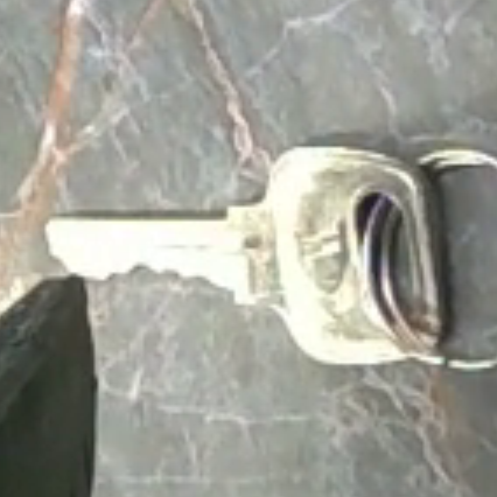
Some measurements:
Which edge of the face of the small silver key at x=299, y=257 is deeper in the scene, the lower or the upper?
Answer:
lower
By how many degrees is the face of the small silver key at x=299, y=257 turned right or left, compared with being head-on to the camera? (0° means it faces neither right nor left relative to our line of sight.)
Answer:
31° left
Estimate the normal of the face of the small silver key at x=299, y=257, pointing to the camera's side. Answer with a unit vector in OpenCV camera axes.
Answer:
[-0.52, 0.25, -0.82]
